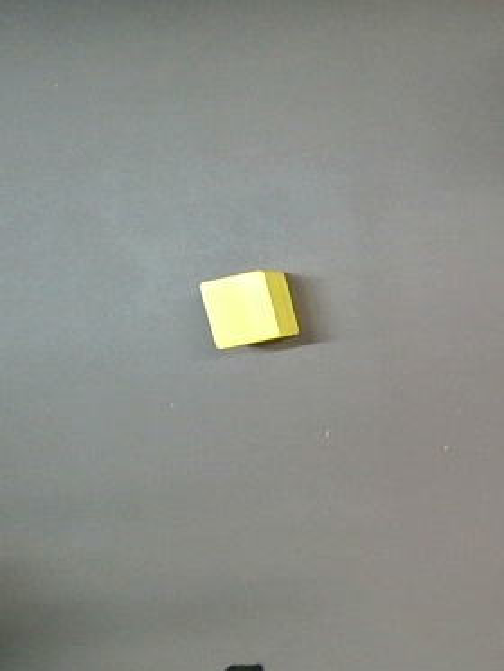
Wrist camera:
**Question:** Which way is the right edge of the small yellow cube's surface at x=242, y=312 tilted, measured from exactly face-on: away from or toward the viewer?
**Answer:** toward

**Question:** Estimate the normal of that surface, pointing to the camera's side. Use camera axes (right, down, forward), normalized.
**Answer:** (-0.36, 0.03, -0.93)

